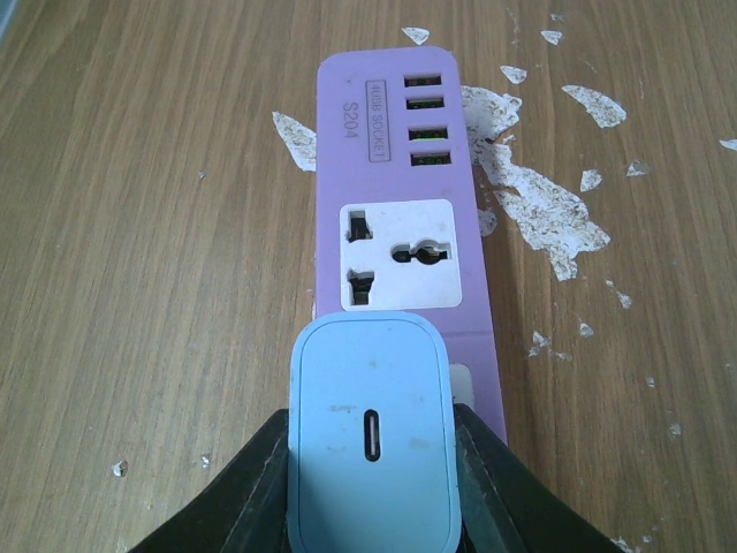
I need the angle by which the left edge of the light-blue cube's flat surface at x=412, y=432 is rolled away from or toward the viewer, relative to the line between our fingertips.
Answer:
toward by 1 deg
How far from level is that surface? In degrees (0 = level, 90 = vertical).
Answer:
4 deg
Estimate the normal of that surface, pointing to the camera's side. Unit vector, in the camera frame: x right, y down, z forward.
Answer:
x=0.00, y=-0.32, z=-0.95
